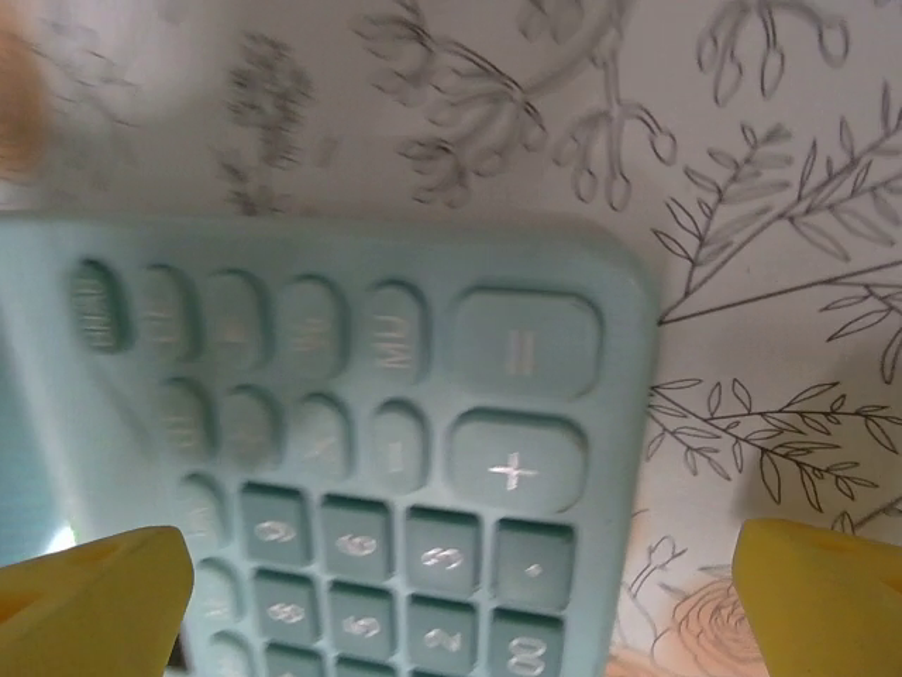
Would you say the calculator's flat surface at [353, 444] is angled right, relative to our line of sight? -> No.
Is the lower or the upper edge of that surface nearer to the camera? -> Upper.
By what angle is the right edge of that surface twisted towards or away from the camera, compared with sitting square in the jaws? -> 12 degrees towards.
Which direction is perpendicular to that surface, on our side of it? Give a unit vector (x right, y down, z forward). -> x=-0.21, y=0.37, z=-0.91
